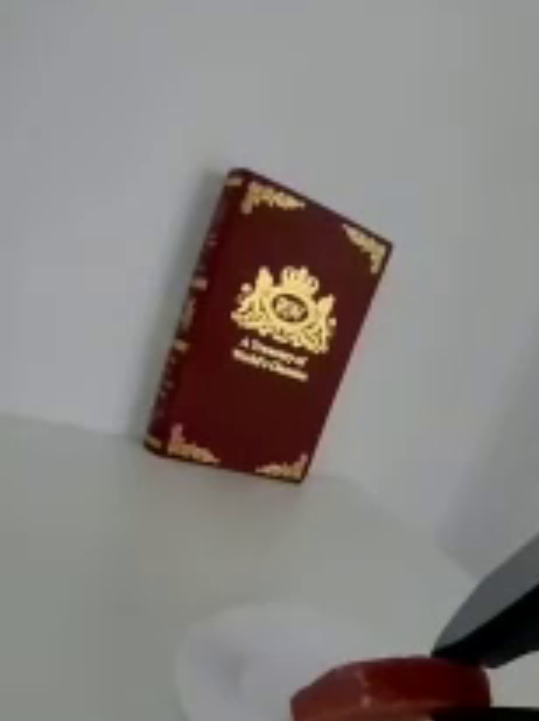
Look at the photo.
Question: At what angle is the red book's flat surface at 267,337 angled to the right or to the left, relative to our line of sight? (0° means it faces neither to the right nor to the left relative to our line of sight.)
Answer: 21 deg right

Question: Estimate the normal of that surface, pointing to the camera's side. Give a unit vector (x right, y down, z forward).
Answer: (0.35, 0.17, -0.92)

